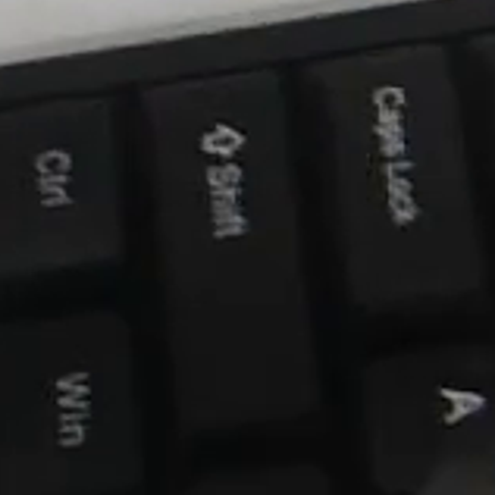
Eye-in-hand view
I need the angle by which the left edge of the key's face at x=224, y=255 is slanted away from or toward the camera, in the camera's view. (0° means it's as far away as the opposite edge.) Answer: 14 deg away.
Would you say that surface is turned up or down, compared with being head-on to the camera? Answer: Up.
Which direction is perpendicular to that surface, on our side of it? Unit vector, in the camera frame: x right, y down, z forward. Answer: (-0.23, -0.28, -0.93)
